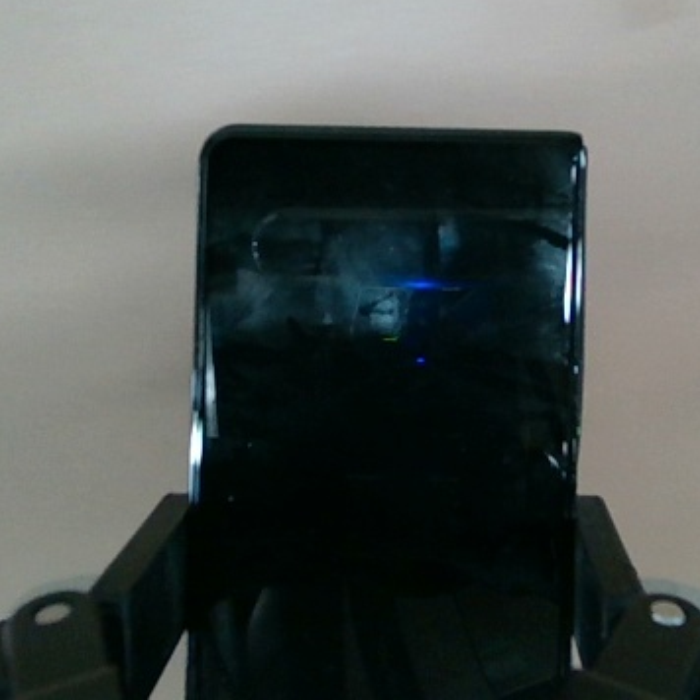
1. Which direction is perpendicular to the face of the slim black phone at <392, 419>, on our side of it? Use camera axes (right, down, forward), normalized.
(-0.06, 0.15, -0.99)
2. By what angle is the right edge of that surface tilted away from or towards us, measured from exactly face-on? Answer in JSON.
{"direction": "none", "degrees": 0}
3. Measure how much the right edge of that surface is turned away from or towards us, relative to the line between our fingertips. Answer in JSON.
{"direction": "away", "degrees": 3}
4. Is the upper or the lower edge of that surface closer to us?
Upper.
